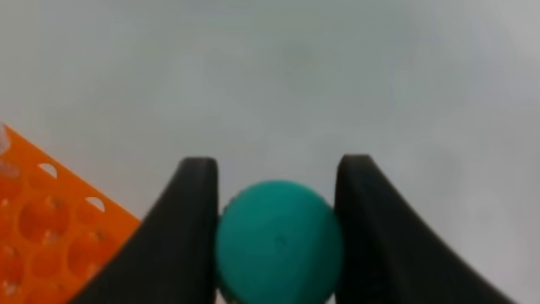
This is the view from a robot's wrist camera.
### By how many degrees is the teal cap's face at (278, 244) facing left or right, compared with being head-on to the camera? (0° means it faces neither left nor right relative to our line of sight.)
Right by 10°.

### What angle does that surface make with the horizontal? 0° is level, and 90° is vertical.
16°.

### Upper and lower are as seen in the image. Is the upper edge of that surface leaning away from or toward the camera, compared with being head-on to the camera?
Away from the camera.

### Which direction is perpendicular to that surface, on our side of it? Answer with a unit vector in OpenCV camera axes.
x=0.14, y=-0.62, z=-0.77

